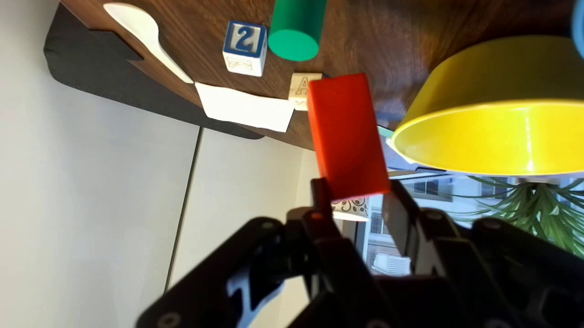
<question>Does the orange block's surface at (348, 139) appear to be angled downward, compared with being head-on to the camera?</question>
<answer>No</answer>
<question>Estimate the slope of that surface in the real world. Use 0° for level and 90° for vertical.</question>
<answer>89 degrees</answer>
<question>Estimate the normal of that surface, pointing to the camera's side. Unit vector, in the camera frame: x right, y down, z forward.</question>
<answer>x=0.01, y=-0.19, z=-0.98</answer>
